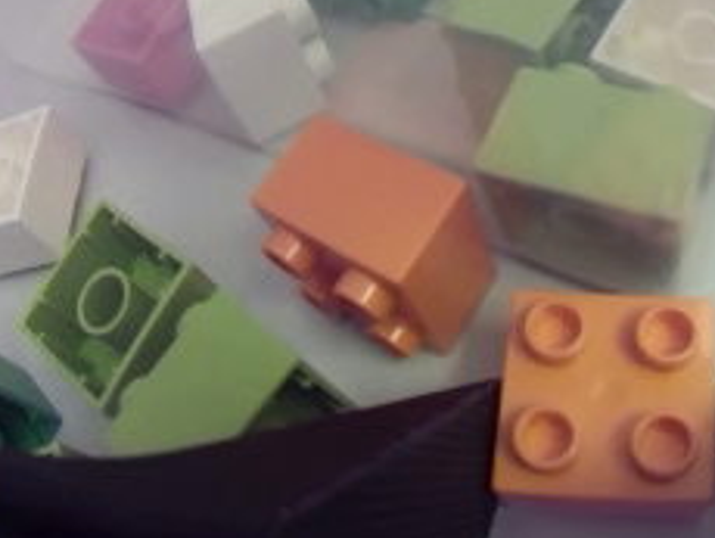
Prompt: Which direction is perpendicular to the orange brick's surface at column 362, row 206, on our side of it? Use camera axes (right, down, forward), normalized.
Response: (-0.33, -0.39, -0.86)

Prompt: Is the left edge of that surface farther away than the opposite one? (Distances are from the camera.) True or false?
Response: True

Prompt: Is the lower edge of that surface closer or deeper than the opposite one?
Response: Closer

